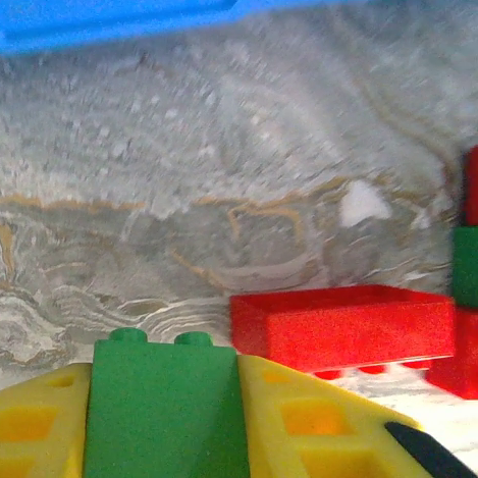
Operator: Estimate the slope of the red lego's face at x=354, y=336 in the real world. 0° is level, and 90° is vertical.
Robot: 3°.
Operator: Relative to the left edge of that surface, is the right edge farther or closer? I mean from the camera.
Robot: Farther.
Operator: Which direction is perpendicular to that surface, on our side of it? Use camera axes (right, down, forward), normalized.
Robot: [0.35, -0.02, -0.94]
